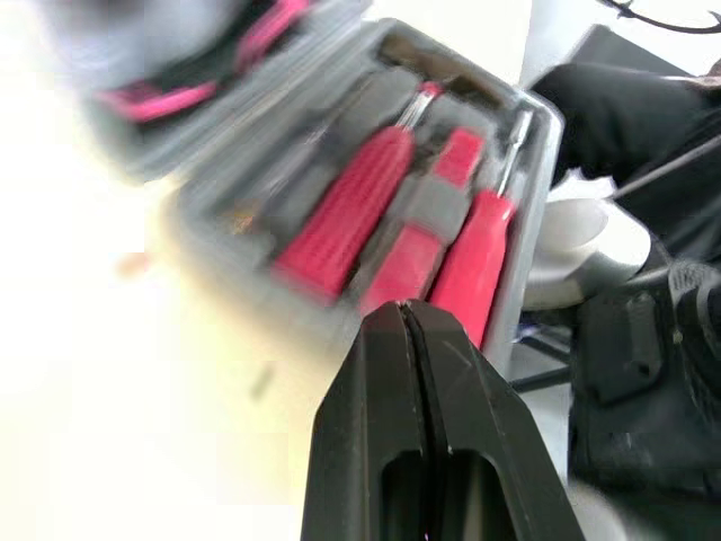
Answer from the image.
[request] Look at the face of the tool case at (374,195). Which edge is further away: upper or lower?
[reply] Upper.
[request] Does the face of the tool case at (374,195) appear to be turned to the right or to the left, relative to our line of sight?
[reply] Right.
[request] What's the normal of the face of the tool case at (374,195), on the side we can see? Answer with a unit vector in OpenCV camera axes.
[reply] x=0.38, y=-0.50, z=-0.77
